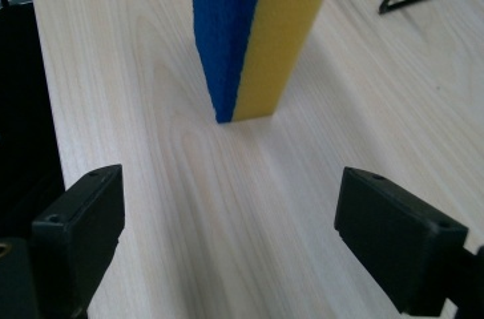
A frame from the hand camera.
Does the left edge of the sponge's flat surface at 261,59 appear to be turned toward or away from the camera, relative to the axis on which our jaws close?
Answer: Toward
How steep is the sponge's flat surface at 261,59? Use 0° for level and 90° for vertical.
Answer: 85 degrees
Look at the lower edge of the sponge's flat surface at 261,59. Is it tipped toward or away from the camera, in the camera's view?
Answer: Away
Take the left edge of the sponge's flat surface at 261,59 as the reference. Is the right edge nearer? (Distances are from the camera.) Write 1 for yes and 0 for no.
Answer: 0
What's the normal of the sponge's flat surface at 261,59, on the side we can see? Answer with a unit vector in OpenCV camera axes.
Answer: x=0.25, y=0.88, z=-0.40
